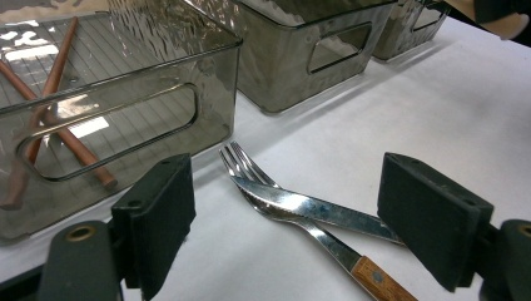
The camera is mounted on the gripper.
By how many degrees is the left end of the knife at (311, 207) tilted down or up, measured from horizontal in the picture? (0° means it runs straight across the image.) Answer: up by 17 degrees
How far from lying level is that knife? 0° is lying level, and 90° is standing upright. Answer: 1 degree
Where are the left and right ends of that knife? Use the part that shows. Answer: (230, 182) and (404, 236)
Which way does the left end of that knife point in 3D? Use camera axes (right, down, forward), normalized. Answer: x=-0.95, y=-0.28, z=0.10
